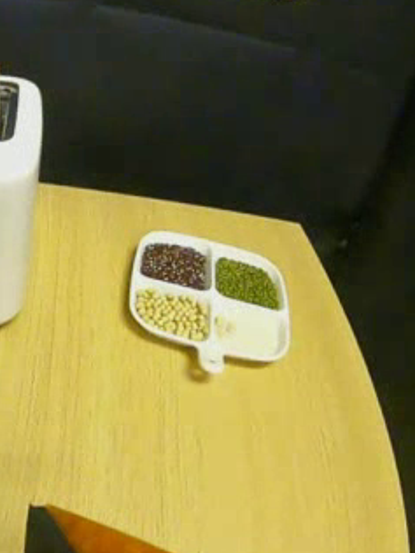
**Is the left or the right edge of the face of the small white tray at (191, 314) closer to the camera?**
Left

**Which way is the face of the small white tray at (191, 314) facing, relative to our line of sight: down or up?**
Up

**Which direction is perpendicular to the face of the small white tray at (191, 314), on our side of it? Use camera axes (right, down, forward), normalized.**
[0.33, -0.72, -0.61]

